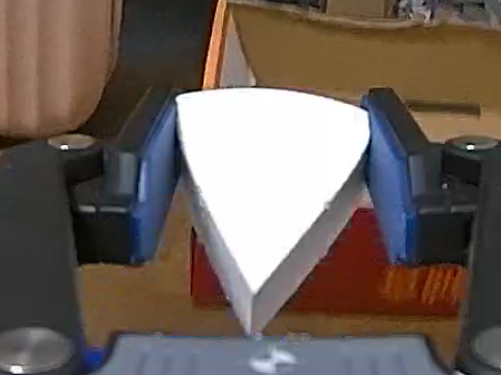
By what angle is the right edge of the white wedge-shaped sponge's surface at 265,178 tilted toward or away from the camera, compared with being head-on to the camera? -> 2 degrees away from the camera
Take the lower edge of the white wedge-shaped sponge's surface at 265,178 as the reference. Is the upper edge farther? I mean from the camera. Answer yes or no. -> yes
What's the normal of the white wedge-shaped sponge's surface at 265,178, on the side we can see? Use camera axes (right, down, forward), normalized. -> [0.02, -0.68, -0.73]
